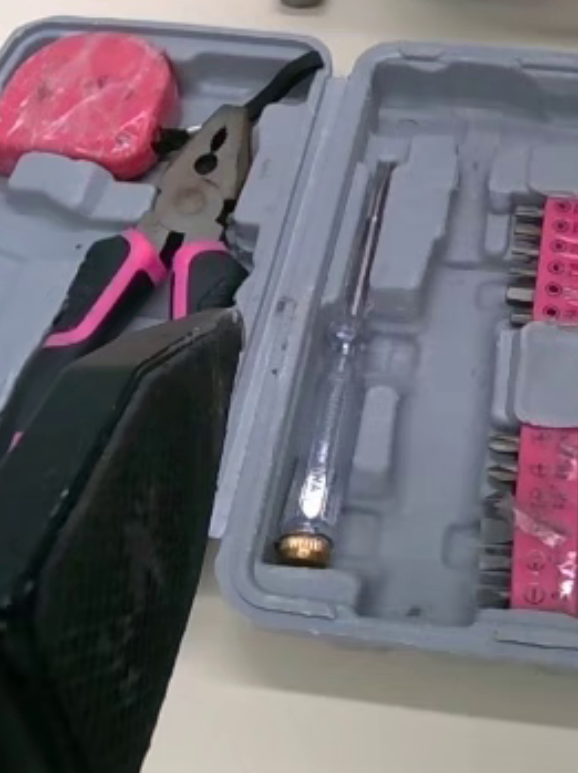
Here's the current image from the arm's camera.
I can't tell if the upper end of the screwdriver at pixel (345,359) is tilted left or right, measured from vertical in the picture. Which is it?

right

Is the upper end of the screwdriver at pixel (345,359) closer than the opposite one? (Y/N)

N

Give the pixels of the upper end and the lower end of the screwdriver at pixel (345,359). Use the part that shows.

(382,162) and (306,567)

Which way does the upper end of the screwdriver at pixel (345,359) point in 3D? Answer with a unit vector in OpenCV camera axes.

[0.19, -0.90, 0.40]

